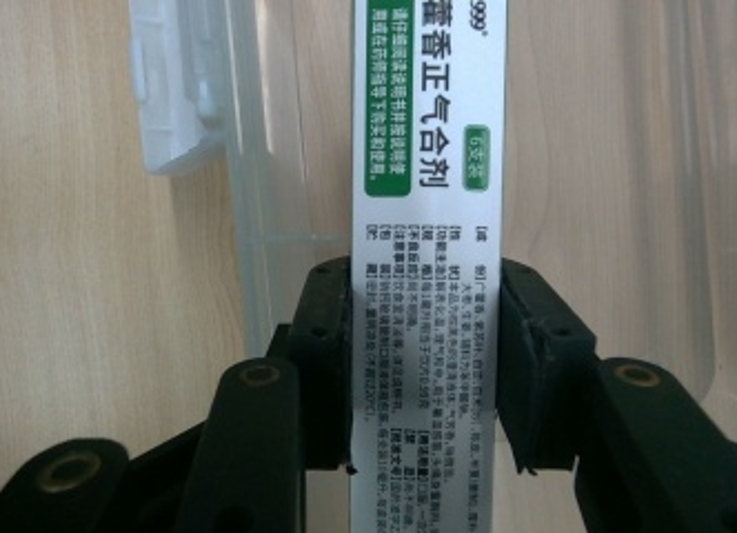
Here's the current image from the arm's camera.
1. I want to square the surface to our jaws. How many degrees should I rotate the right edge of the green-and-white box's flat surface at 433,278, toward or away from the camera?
turn it away from the camera by 1°
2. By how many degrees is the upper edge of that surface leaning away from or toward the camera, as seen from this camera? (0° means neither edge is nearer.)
toward by 4°
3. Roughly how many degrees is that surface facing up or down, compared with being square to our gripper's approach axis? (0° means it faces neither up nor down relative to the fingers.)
up by 15°
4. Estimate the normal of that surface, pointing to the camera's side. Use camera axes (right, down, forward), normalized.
[-0.03, 0.04, -1.00]
